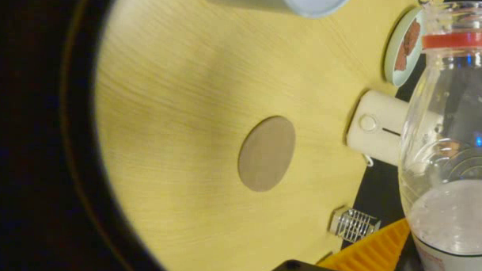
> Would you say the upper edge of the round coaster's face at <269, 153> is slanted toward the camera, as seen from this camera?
Yes
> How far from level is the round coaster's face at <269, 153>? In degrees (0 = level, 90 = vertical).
1°
